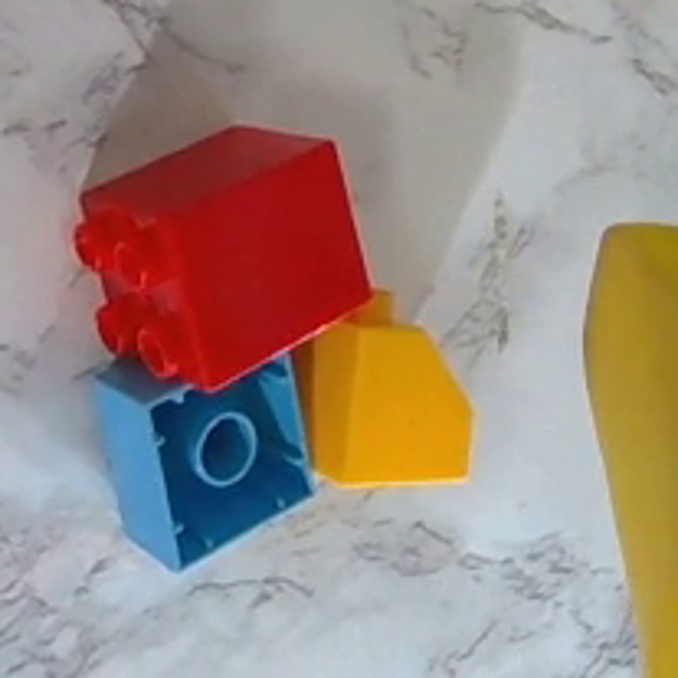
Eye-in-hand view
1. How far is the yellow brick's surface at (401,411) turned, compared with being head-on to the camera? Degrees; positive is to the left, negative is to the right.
-41
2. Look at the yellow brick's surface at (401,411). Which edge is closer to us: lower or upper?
the upper edge
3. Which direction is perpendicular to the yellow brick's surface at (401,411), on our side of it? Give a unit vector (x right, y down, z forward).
[0.60, 0.21, -0.77]
